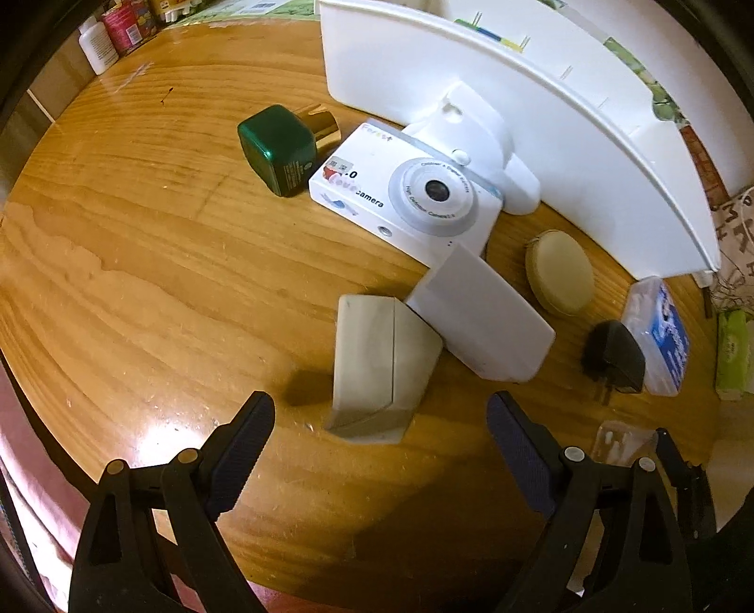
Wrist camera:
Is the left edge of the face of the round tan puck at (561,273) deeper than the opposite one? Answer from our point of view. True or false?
false
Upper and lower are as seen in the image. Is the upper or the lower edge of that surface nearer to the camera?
the lower edge
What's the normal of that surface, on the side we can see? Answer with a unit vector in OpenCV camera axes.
x=0.10, y=-0.16, z=-0.98
